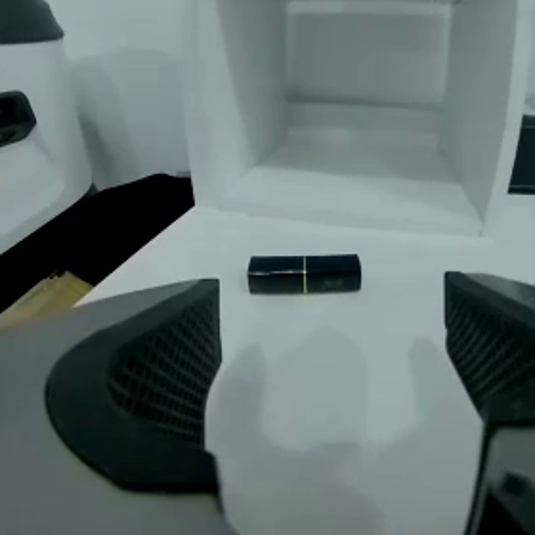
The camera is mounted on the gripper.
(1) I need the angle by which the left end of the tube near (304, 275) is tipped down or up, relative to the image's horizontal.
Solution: Down by 2 degrees.
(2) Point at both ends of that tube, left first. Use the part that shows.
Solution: (247, 275) and (360, 272)
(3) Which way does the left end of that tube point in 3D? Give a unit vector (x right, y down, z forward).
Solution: [-0.99, 0.00, 0.12]
